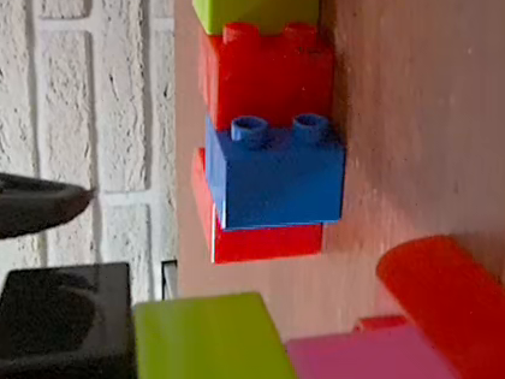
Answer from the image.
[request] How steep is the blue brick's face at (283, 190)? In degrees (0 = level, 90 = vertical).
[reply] 83°
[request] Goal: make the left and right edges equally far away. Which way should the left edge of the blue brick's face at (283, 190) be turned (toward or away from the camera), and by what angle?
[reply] turn it 7° away from the camera
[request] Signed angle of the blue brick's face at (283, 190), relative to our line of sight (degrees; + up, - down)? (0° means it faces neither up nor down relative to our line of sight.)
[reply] -21
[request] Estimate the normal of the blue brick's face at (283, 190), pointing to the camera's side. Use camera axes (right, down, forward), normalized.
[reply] (0.08, 0.35, -0.93)
